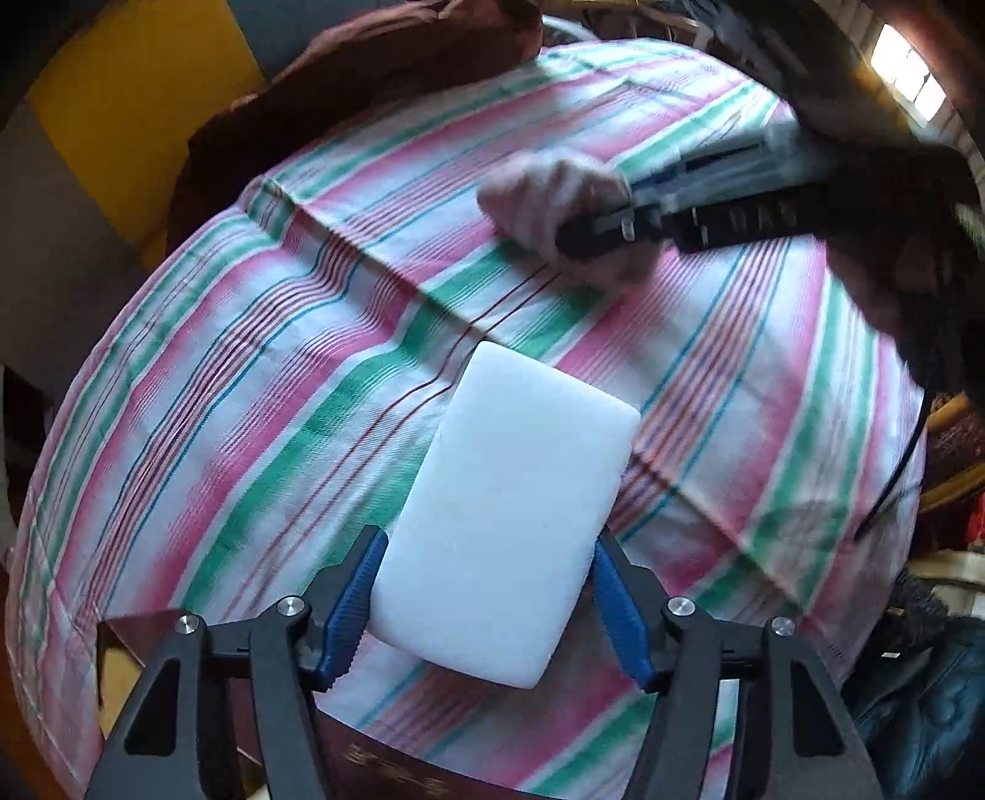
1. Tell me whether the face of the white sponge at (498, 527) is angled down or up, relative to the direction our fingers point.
Up.
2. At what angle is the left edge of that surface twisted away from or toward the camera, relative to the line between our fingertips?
1° toward.
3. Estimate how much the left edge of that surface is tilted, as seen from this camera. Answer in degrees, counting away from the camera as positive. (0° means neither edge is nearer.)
-4
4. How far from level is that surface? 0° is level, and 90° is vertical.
5°.
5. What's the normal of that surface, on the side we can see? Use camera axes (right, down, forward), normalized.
[0.06, -0.25, -0.97]
